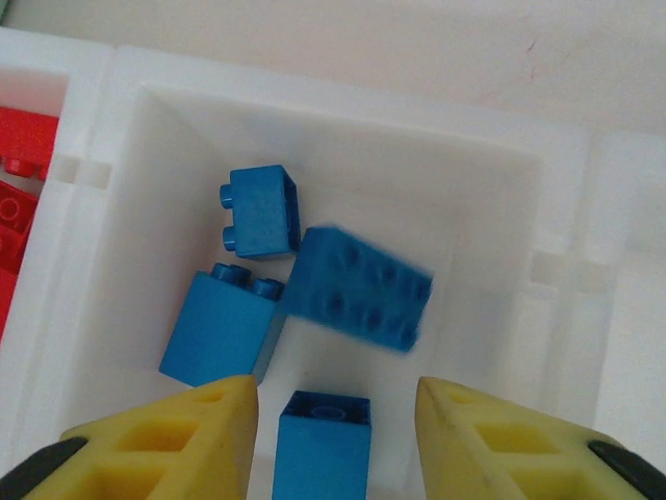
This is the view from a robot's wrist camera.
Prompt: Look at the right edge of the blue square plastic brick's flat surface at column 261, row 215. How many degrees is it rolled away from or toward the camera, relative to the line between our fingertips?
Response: Toward the camera by 4 degrees

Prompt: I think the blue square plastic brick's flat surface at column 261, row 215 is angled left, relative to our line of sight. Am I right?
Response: Yes

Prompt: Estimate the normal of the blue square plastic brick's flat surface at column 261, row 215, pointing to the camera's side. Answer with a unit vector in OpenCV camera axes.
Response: (-0.08, -0.06, -0.99)

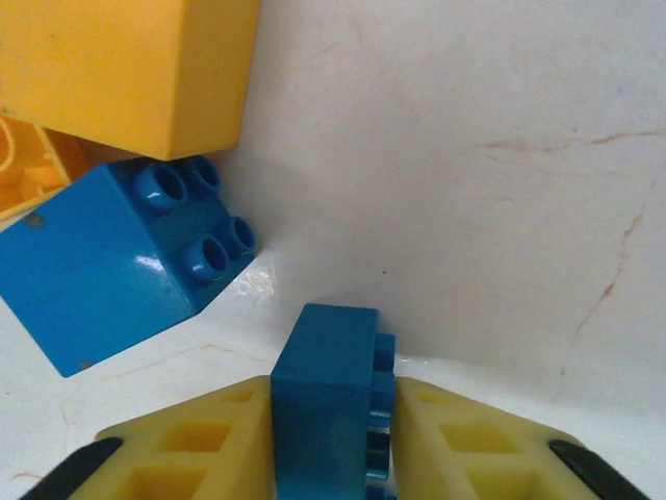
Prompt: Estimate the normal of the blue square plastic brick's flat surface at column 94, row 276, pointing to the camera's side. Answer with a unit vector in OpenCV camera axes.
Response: (-0.16, 0.31, -0.94)

